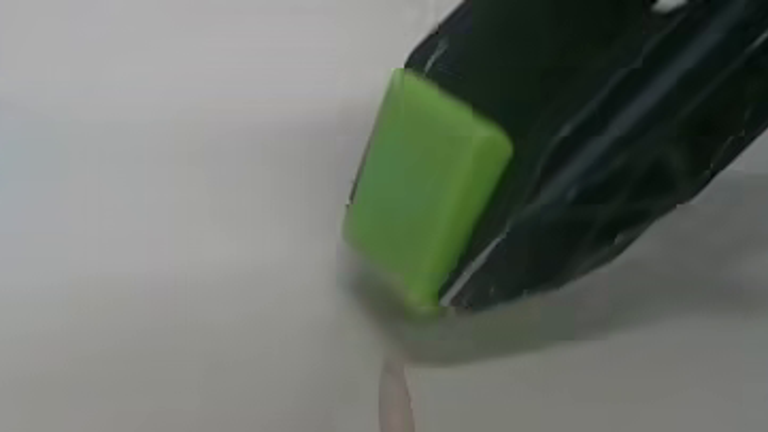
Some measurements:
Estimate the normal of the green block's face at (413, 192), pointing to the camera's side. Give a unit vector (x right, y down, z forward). (-0.75, -0.05, -0.66)
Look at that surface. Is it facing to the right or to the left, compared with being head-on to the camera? left
